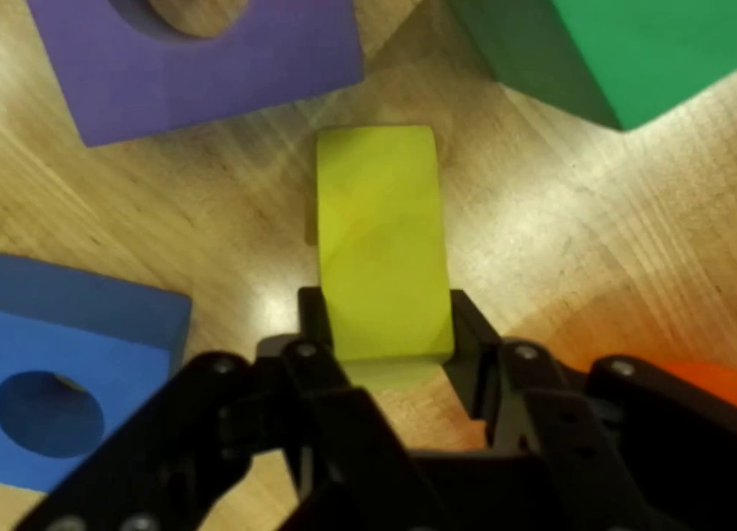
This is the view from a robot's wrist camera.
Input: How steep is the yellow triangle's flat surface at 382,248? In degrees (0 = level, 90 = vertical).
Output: 41 degrees
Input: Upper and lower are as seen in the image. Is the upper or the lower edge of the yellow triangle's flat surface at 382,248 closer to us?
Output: The lower edge
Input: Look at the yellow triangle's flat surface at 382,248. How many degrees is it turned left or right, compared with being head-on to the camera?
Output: 6 degrees right
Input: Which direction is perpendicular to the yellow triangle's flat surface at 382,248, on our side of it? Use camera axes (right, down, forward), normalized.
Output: x=0.07, y=-0.29, z=-0.95
